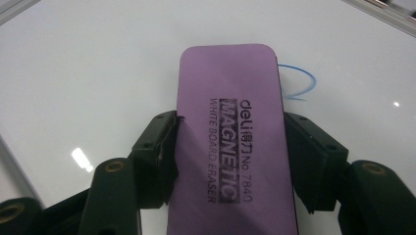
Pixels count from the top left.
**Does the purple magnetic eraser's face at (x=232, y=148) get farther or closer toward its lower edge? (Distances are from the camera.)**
Closer

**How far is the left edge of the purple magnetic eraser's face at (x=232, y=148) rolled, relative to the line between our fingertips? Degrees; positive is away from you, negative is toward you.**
5

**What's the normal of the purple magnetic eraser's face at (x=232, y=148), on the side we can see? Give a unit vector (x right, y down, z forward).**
x=-0.08, y=-0.32, z=-0.94

